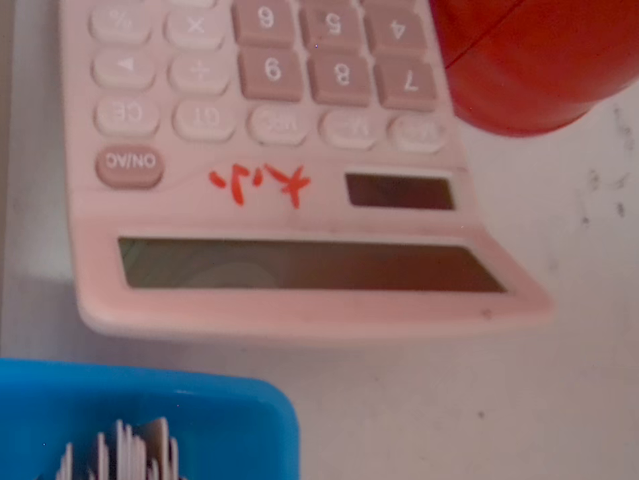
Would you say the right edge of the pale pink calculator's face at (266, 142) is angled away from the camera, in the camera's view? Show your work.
Normal (right, down, forward): [0.53, -0.48, -0.71]
Result: Yes.
